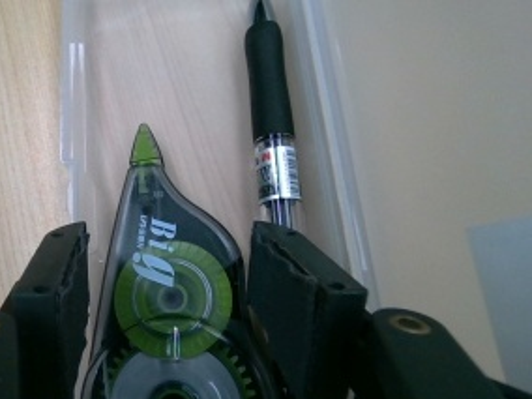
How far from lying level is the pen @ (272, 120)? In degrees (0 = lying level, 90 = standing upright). 1 degree
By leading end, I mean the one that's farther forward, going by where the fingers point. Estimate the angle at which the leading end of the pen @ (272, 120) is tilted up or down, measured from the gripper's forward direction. up by 59 degrees
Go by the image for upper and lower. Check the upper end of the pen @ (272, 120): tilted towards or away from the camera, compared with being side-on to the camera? away from the camera
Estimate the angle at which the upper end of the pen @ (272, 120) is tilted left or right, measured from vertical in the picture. left by 6 degrees
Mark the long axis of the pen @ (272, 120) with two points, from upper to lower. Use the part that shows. (260, 0) and (282, 228)
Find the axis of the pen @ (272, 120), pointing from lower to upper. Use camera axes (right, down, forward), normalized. [-0.09, -0.96, 0.26]
